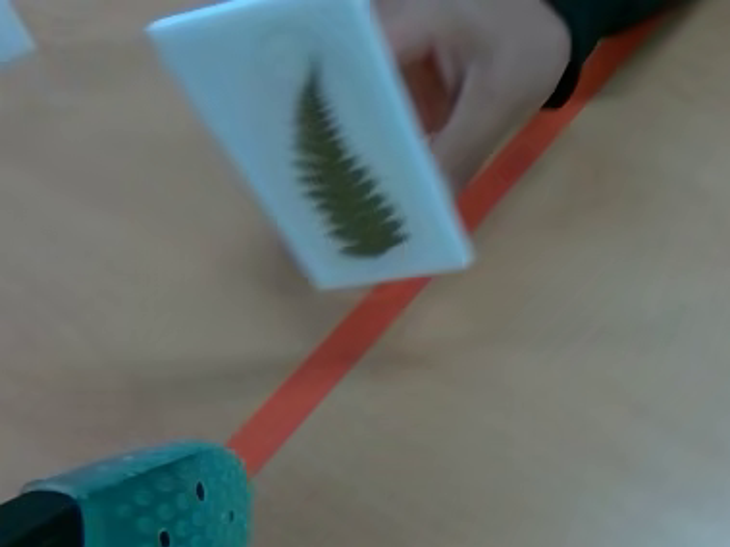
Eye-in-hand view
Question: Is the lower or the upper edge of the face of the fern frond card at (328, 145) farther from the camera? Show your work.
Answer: Normal (right, down, forward): x=-0.24, y=0.66, z=-0.71
Result: the lower edge

